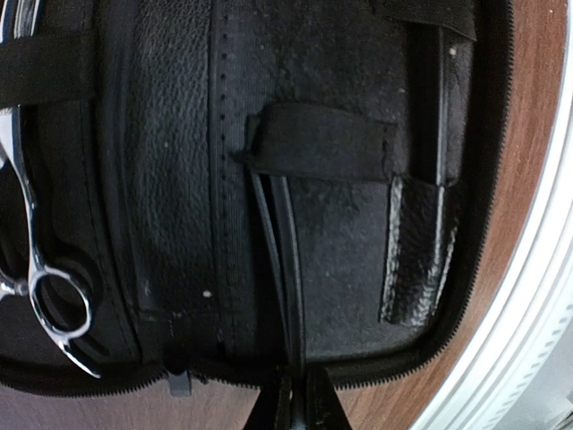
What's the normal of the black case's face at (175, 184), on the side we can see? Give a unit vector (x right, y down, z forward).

(0.19, 0.32, -0.93)

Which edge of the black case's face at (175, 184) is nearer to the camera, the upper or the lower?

Upper

